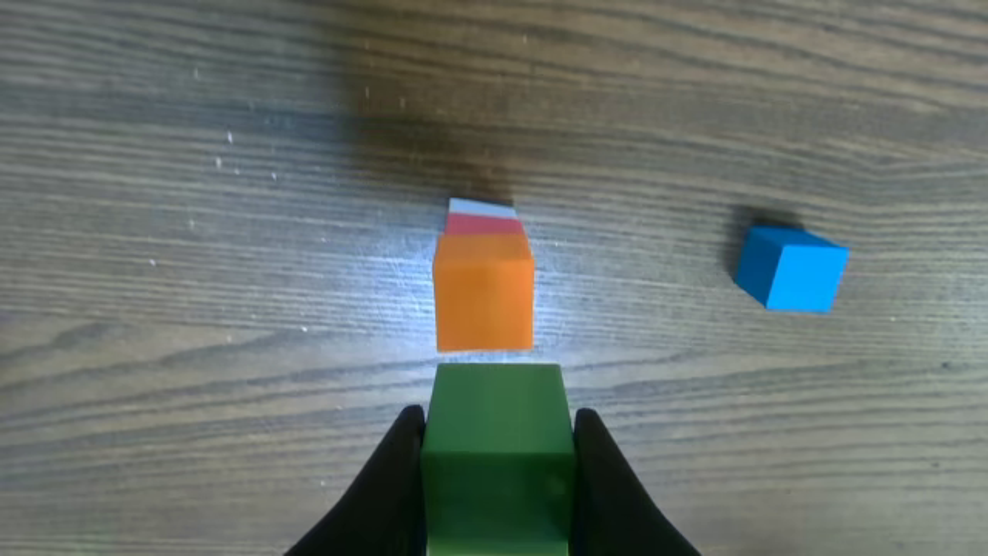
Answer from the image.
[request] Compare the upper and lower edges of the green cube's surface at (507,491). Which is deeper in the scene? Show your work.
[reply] Normal (right, down, forward): x=0.01, y=0.22, z=-0.97
Result: lower
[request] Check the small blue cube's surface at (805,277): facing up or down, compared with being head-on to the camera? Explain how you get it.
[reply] Normal (right, down, forward): x=0.03, y=0.33, z=-0.95
Result: down
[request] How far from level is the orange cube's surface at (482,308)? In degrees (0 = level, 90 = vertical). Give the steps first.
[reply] Normal (right, down, forward): x=0.02, y=0.26, z=-0.96
Up: x=0.05, y=0.34, z=-0.94
Result: 5 degrees
